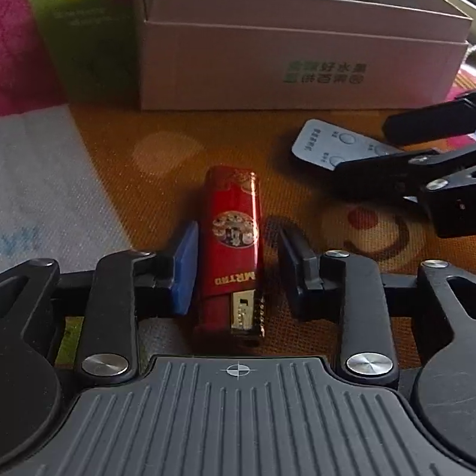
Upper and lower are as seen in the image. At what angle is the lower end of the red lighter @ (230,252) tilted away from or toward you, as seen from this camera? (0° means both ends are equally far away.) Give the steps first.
Ends: lower (227,338); upper (234,166)
Axis, upper to lower (right, down, forward): (-0.02, 0.78, -0.63)
Result: 39 degrees toward me

